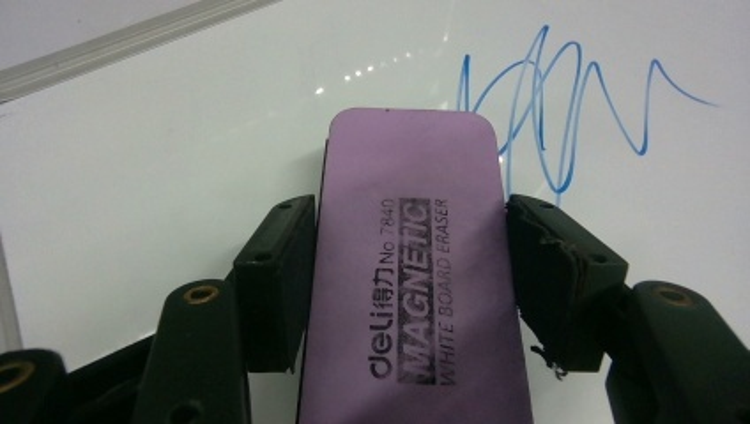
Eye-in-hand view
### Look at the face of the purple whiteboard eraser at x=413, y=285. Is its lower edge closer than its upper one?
Yes.

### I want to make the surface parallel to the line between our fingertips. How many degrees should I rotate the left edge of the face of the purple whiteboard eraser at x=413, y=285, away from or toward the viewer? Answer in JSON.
{"turn": "none", "degrees": 0}

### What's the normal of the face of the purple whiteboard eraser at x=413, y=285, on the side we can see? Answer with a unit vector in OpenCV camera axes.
[0.00, -0.45, -0.90]

